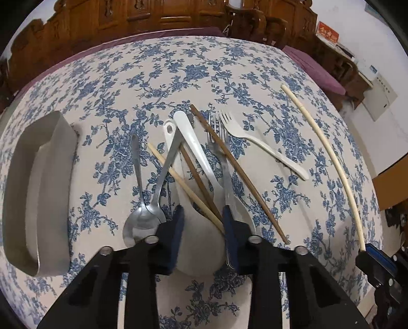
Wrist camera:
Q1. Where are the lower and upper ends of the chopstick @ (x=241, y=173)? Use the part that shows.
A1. (x=287, y=244) and (x=190, y=104)

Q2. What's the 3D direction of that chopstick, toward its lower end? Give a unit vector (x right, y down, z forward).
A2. (0.53, 0.80, -0.30)

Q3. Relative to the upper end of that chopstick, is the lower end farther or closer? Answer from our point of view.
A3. closer

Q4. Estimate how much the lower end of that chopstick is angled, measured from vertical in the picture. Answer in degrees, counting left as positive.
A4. -35

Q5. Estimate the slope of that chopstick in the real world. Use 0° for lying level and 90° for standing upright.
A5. 3 degrees

